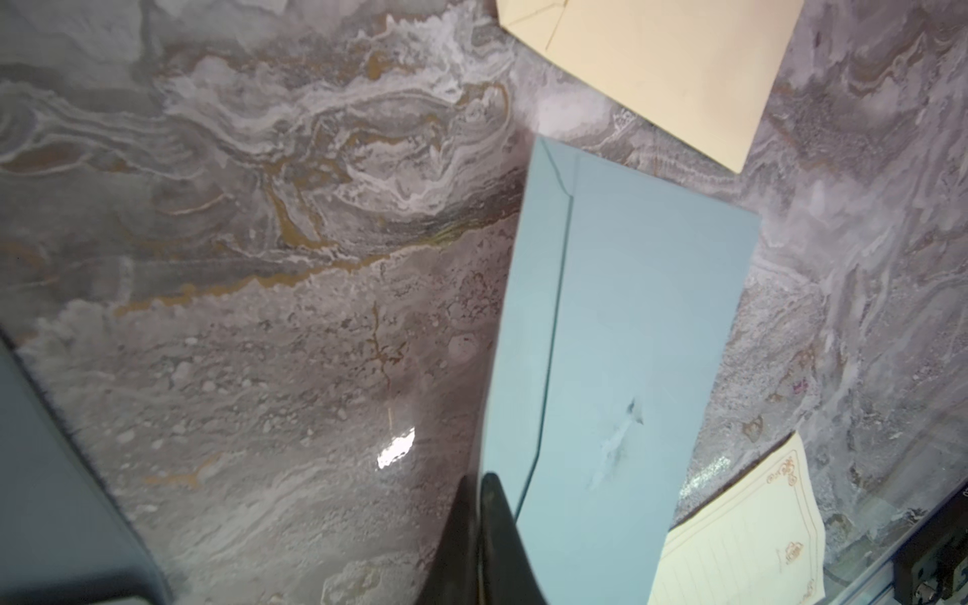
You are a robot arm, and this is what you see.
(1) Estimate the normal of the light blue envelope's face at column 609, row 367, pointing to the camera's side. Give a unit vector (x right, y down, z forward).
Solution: [0.31, 0.22, -0.93]
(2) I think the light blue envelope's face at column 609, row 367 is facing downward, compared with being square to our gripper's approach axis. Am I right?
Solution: No
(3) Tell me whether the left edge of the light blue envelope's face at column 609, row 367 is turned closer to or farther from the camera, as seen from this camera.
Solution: Closer
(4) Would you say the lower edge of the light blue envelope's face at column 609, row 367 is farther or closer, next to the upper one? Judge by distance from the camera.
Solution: Farther
